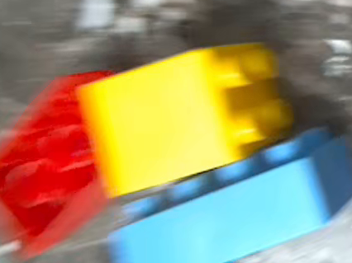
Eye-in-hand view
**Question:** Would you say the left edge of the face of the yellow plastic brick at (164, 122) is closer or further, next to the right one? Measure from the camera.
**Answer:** further

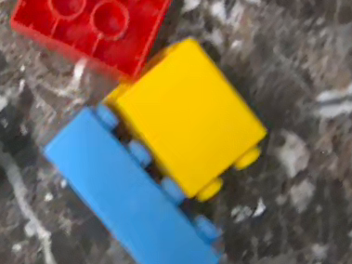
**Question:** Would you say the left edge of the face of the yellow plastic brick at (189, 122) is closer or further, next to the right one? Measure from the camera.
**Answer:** closer

